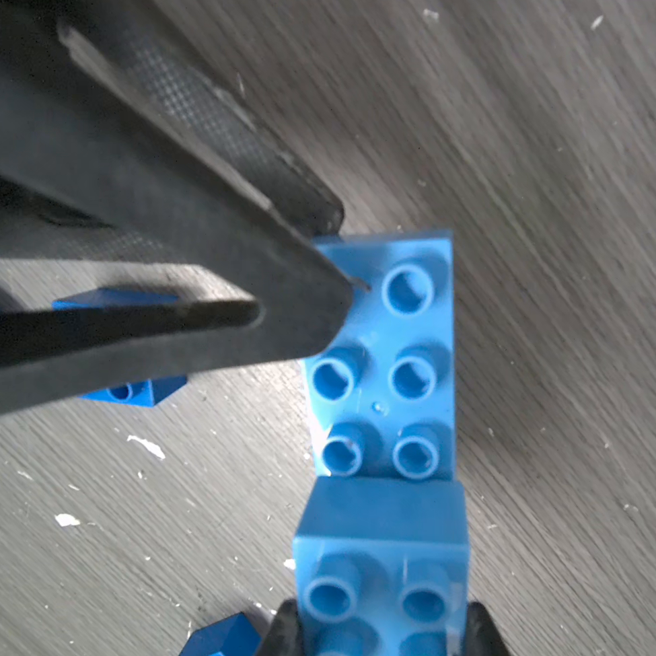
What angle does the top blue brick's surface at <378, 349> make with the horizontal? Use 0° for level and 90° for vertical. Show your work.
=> Normal (right, down, forward): (-0.24, 0.20, -0.95)
Up: (-0.30, 0.26, -0.92)
Result: 6°
